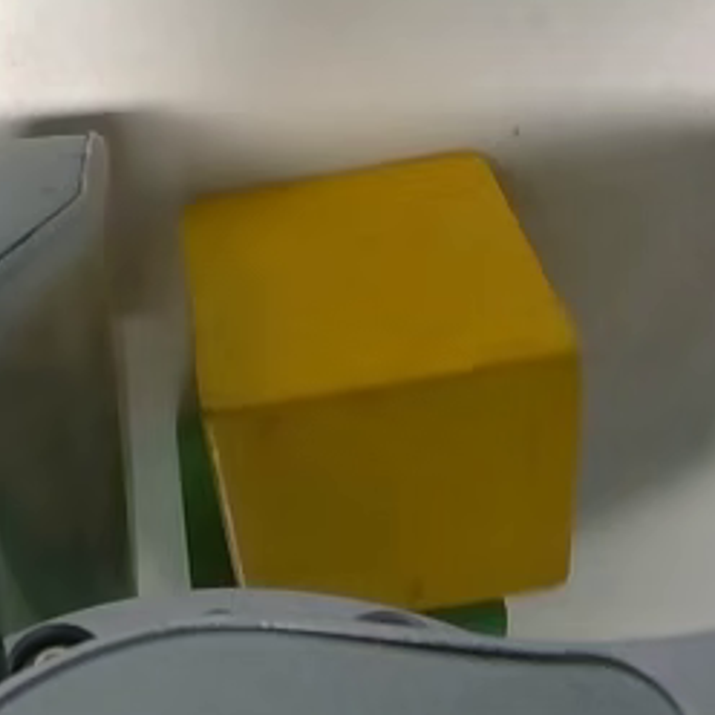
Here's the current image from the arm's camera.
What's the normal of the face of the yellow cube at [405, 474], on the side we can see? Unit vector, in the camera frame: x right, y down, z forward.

(0.21, 0.52, -0.83)

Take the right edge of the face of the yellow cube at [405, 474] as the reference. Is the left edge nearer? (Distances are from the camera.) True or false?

True.

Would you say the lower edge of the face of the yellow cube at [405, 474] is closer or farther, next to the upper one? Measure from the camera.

Farther.

